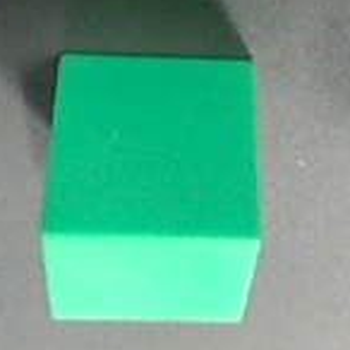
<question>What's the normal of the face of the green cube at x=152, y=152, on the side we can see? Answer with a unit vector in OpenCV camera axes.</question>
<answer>[0.02, -0.45, -0.89]</answer>
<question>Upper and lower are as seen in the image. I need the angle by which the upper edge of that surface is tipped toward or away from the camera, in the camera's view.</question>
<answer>away by 28°</answer>
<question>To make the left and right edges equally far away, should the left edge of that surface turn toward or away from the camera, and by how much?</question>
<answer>0°</answer>
